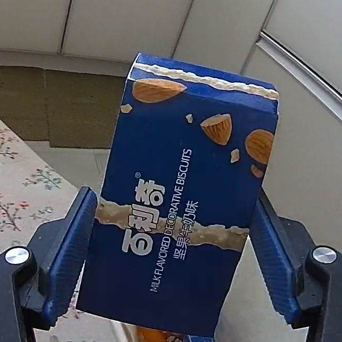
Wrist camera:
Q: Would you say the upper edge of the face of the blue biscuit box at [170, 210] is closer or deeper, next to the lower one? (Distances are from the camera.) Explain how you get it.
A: Normal (right, down, forward): (-0.01, 0.14, -0.99)
Result: Closer.
